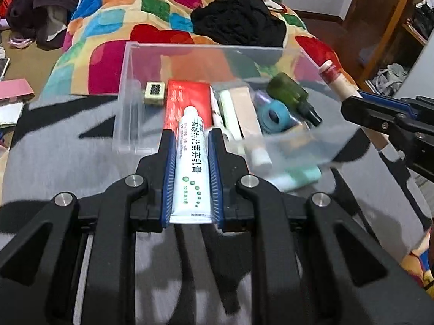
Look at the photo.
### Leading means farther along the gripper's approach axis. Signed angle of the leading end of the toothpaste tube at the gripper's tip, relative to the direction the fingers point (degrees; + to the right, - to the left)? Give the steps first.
Ends: upper x=190, y=106; lower x=193, y=223
Axis, lower to upper (right, down, forward): [-0.10, -0.73, 0.68]
Fingers: [-0.10, -0.59, 0.80]
Result: -1

